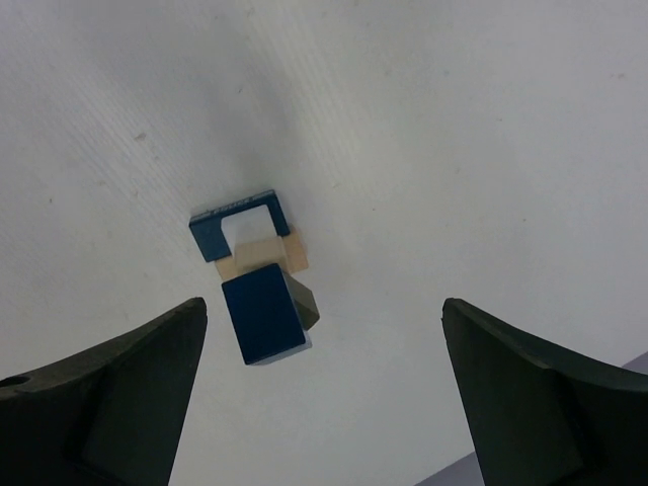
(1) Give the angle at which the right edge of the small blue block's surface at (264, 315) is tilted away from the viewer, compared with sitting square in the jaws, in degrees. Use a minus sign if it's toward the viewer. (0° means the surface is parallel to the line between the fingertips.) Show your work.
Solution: Normal (right, down, forward): x=-0.05, y=-0.24, z=-0.97
Line between the fingertips: x=1.00, y=0.00, z=-0.02
Result: -2
